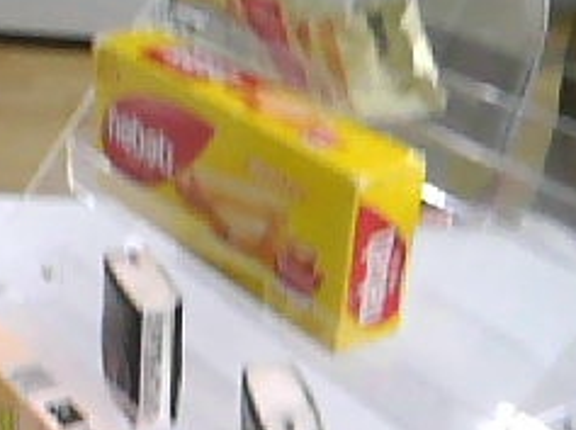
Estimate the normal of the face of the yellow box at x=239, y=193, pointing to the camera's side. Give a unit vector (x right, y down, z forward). [-0.76, 0.24, -0.61]
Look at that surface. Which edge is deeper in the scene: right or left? The left edge.
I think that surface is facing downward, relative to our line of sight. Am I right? Yes.
